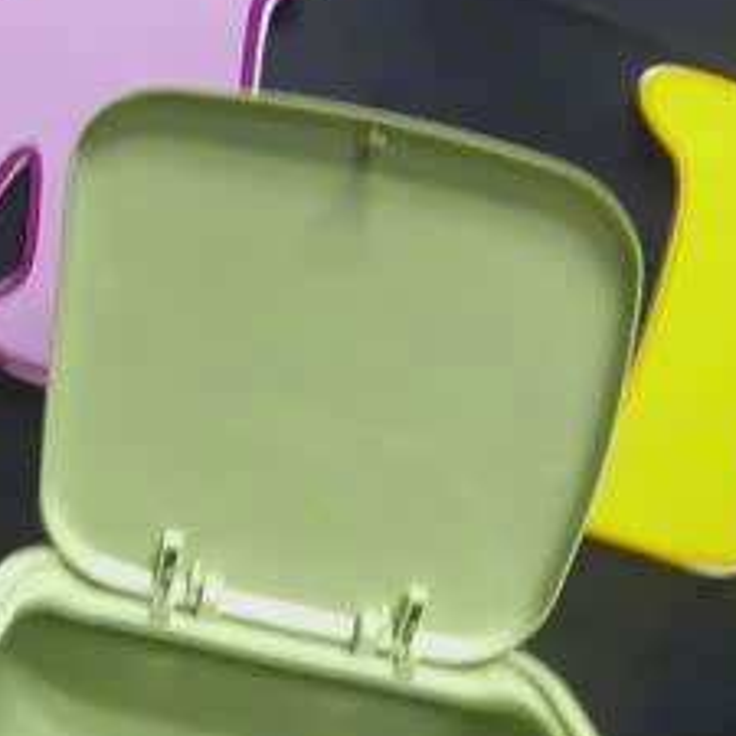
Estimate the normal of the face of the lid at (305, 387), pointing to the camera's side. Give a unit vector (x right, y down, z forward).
x=0.08, y=0.18, z=-0.98
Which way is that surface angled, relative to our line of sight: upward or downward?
down
